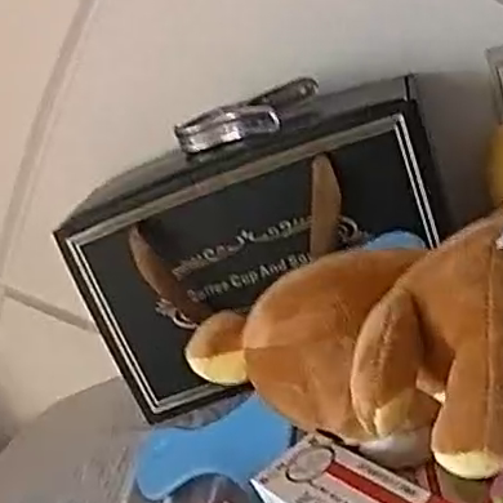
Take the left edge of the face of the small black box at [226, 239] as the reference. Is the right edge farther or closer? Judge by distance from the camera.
Closer
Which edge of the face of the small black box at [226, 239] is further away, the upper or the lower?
Lower
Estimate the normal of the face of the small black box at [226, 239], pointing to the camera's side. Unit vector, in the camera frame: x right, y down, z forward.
x=-0.13, y=0.37, z=-0.92
